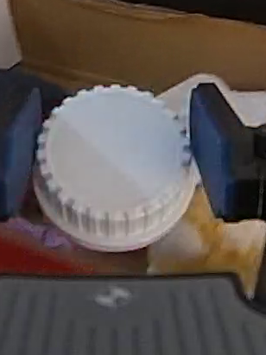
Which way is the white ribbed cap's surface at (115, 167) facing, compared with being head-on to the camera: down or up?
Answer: up
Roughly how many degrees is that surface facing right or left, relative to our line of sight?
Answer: 3° right
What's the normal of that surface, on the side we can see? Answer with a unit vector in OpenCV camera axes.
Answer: (0.07, -0.36, -0.93)
